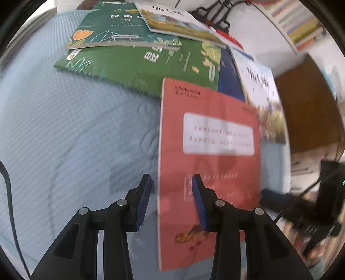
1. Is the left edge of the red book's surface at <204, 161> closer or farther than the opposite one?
Closer
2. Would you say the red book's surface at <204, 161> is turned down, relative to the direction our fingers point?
No
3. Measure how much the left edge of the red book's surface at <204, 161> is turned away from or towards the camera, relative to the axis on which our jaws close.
19 degrees towards
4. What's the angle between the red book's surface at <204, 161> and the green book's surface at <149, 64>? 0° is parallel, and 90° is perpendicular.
0 degrees
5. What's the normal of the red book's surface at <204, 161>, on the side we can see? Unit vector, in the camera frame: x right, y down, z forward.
[0.35, -0.16, -0.92]
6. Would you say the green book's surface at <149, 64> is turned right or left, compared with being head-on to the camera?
Right
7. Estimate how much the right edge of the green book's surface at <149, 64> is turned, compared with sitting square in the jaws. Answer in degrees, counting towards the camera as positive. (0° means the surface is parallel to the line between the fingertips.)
-19
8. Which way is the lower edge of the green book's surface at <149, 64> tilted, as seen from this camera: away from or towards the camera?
Towards
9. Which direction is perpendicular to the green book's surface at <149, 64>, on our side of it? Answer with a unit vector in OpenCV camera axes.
[0.35, -0.17, -0.92]
